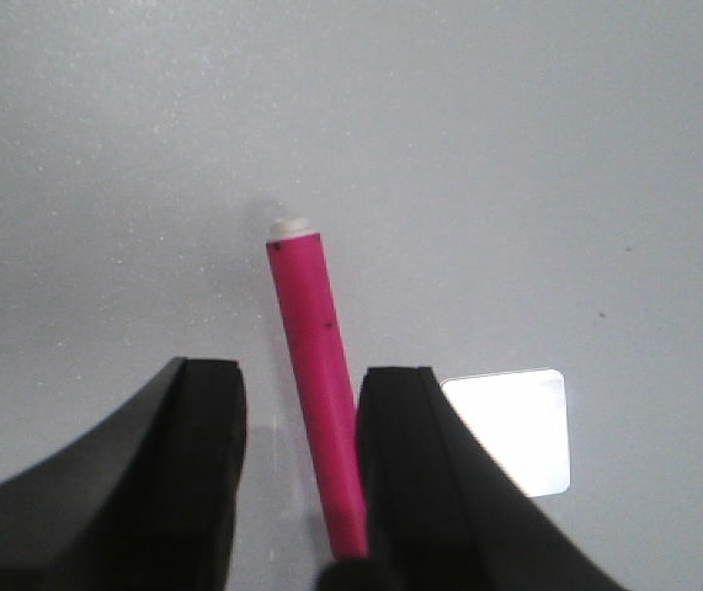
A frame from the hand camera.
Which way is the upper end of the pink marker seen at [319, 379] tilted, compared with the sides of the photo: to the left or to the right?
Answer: left
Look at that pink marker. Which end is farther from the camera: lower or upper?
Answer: lower
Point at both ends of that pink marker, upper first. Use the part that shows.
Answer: [291, 219] and [351, 558]
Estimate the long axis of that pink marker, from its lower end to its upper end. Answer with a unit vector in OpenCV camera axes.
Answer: x=-0.16, y=-0.98, z=-0.15
